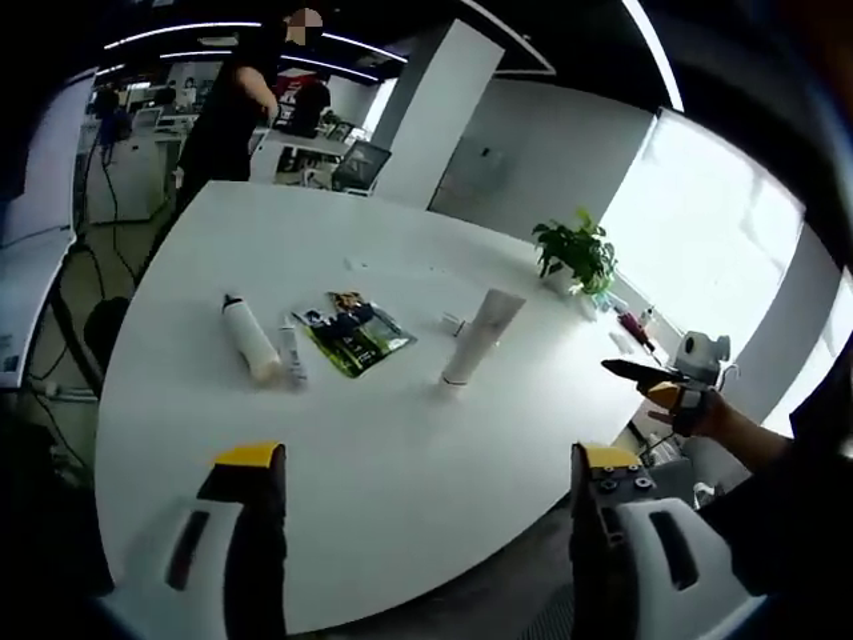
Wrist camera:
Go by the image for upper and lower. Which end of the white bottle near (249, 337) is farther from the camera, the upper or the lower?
the upper end
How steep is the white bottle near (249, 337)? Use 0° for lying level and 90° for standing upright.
3 degrees
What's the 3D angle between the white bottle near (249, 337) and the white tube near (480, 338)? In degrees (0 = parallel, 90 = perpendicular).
87 degrees
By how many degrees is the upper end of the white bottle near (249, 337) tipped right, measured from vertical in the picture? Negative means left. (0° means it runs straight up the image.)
-29
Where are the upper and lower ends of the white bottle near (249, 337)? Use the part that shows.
(227, 294) and (274, 379)
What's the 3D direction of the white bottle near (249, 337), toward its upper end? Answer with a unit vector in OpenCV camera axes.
(-0.71, -0.64, 0.31)
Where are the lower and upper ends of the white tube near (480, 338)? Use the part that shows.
(448, 385) and (511, 290)
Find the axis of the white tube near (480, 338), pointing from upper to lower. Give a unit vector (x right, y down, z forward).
(-0.39, 0.77, 0.50)
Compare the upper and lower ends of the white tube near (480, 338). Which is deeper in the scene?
the lower end
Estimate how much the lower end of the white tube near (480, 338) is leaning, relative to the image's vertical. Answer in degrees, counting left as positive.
33
